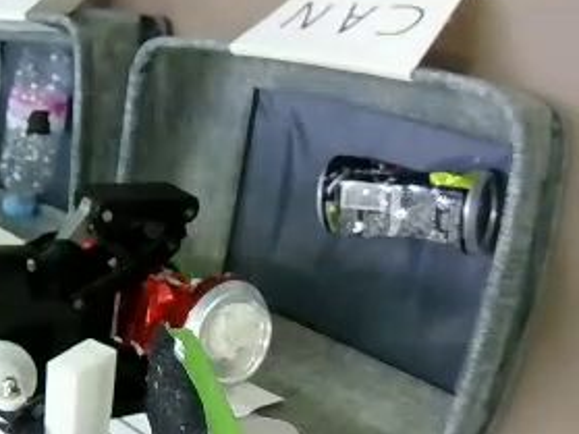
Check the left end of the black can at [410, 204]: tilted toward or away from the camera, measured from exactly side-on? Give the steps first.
Ends: left [317, 190]; right [501, 218]
Axis, right to left (right, down, forward): x=-0.82, y=-0.14, z=0.56
Result: away
